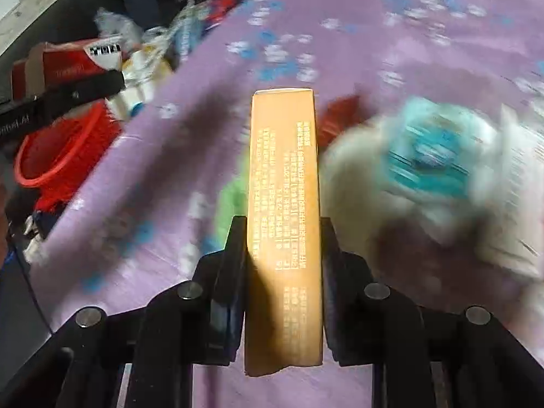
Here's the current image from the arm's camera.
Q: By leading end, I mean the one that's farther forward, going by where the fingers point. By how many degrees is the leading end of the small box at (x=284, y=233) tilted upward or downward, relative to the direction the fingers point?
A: 46 degrees up
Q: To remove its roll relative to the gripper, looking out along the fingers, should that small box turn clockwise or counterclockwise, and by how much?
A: turn it 1 degree CW
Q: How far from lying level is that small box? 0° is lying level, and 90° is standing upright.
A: 12 degrees
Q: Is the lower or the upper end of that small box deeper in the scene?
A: upper
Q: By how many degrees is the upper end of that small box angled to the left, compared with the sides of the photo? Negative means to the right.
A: 1
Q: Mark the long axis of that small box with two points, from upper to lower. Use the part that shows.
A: (x=282, y=89) and (x=286, y=376)
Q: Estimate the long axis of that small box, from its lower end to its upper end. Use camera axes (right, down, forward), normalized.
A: [0.00, -0.95, 0.31]
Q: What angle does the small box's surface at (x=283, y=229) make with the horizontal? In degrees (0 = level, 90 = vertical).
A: 20 degrees
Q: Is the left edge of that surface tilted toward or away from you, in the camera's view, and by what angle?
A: 2 degrees away
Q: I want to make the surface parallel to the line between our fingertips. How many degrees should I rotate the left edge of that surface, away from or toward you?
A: turn it 3 degrees toward me
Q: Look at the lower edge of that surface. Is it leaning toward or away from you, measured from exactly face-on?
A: toward
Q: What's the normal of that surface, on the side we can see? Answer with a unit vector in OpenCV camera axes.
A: [-0.06, -0.31, -0.95]
